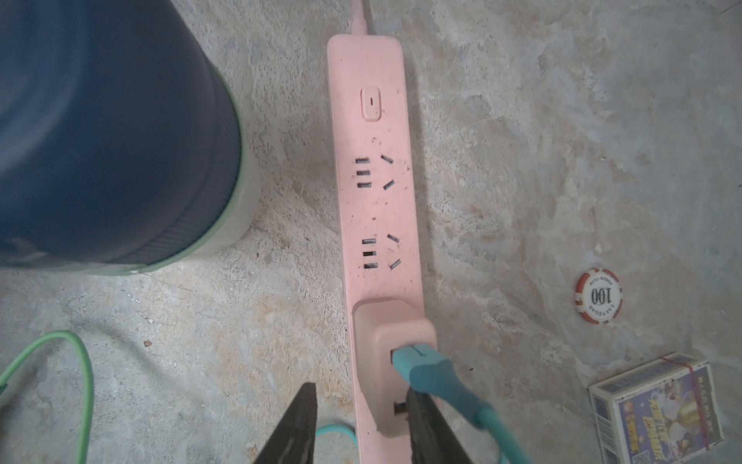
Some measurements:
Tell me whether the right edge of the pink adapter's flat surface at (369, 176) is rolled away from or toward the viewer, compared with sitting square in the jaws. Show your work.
Normal (right, down, forward): x=0.19, y=-0.08, z=-0.98
Line between the fingertips: x=1.00, y=0.01, z=0.04
Result: Away
